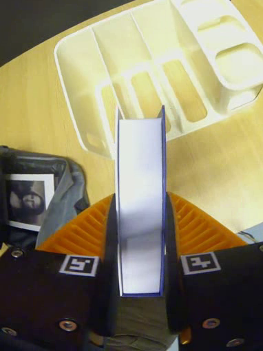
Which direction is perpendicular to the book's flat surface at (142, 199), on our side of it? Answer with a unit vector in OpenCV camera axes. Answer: (-0.04, 0.01, -1.00)
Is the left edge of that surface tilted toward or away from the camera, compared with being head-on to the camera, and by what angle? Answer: 0 degrees
